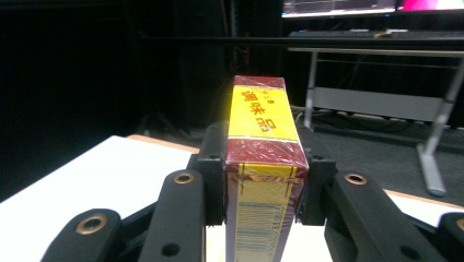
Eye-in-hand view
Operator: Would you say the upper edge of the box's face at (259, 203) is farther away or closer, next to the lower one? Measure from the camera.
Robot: closer
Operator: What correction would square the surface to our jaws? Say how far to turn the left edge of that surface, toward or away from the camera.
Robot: turn it 2 deg toward the camera
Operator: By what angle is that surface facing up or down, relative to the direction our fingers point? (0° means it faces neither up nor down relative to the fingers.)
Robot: 21 deg down
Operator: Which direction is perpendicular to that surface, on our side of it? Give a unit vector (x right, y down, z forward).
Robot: [-0.03, 0.63, -0.78]
